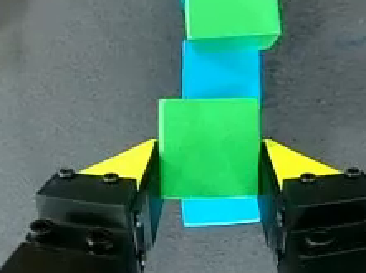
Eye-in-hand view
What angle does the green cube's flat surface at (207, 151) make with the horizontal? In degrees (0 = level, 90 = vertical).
2 degrees
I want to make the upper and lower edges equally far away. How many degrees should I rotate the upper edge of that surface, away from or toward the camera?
turn it 7 degrees away from the camera
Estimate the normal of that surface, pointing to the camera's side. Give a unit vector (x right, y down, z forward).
[-0.10, 0.08, -0.99]
